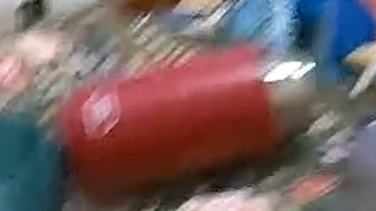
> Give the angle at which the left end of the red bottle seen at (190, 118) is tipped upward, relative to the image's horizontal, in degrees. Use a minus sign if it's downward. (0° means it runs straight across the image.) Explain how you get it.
Ends: left (65, 154); right (318, 88)
Result: -15
